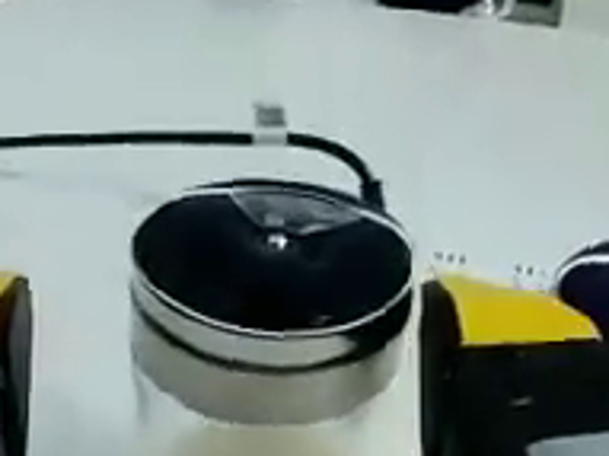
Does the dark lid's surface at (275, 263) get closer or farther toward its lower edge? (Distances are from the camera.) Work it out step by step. Normal (right, down, forward): x=0.07, y=-0.81, z=-0.58
Result: closer
